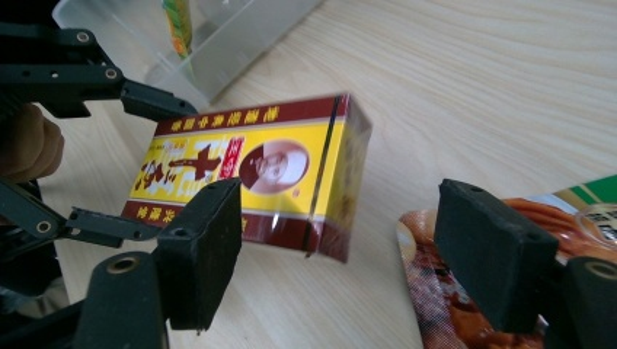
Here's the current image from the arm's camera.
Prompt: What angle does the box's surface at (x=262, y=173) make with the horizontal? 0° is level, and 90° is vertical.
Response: 12 degrees

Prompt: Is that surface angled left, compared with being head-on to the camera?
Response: Yep

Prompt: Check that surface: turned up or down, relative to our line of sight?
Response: Up

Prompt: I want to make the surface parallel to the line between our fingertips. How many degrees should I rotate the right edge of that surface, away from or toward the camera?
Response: Turn it away from the camera by 30 degrees

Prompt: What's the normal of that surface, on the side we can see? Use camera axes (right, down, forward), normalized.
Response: x=-0.49, y=-0.36, z=-0.79

